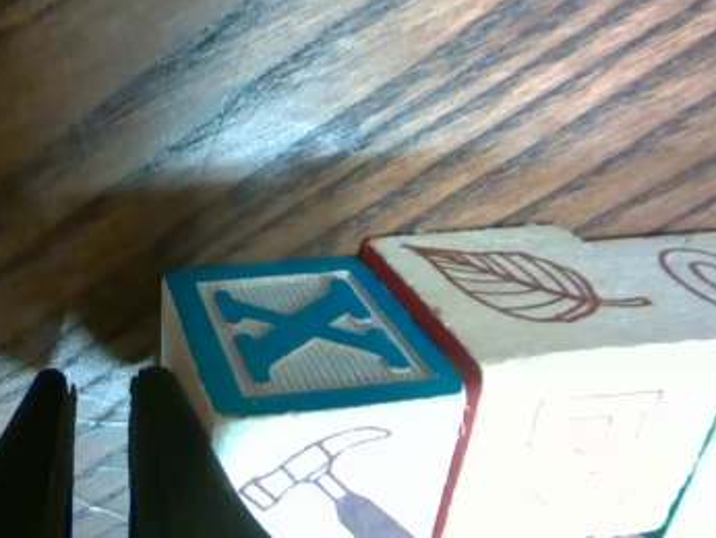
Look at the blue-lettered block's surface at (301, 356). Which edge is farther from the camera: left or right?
The right edge.
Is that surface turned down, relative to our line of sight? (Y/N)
N
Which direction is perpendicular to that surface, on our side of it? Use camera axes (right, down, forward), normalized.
[0.17, -0.84, -0.52]
